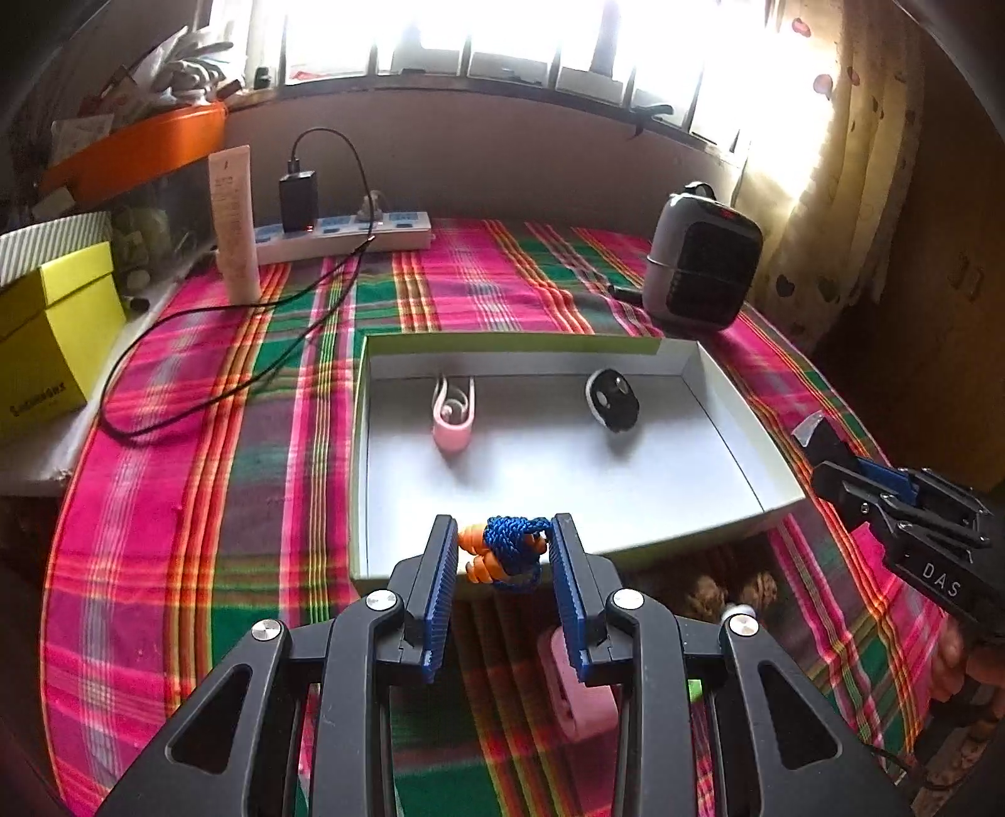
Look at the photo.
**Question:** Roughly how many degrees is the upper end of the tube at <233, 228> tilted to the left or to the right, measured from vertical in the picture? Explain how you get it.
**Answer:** Ends: upper <226, 149>; lower <247, 306>
Result: 7° left

